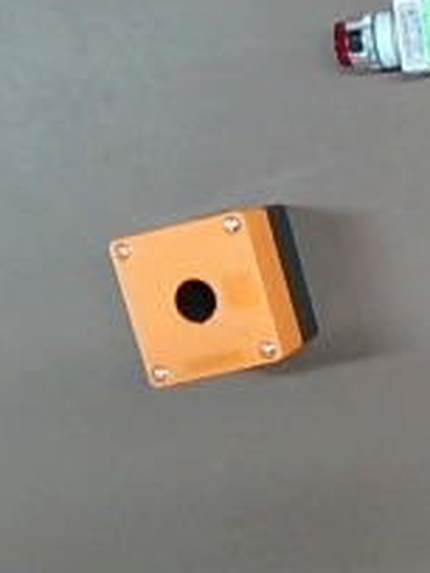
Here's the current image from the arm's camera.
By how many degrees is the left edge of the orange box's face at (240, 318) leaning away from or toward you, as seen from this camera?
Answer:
23° away from me.
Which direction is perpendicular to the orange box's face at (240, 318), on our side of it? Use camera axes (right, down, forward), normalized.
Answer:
x=-0.41, y=0.11, z=-0.91
